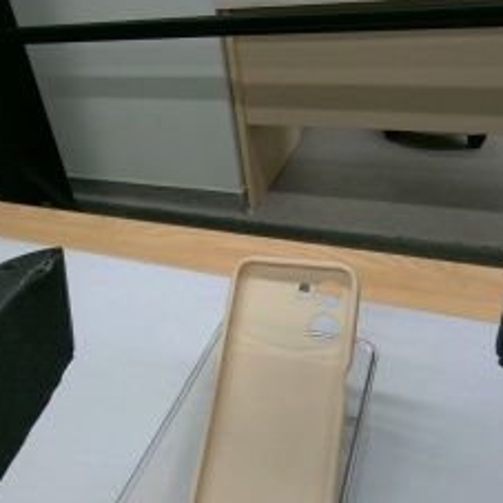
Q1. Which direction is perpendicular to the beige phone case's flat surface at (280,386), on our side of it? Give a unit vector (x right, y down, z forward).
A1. [-0.24, -0.36, -0.90]

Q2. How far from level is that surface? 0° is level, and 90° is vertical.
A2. 33°

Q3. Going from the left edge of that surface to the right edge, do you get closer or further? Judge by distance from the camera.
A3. closer

